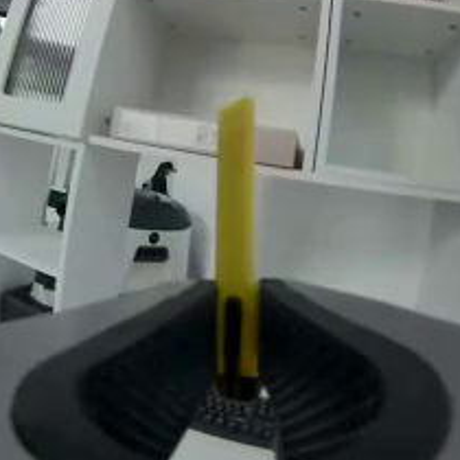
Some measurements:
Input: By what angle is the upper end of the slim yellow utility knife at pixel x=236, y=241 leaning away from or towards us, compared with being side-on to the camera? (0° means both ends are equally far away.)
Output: towards us by 7°
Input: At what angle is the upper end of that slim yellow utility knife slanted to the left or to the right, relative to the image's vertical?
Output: to the left by 1°
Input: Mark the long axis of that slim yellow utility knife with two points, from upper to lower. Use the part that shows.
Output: x=234, y=97 and x=238, y=399
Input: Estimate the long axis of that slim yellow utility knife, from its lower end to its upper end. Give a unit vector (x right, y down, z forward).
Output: (-0.01, -1.00, -0.06)
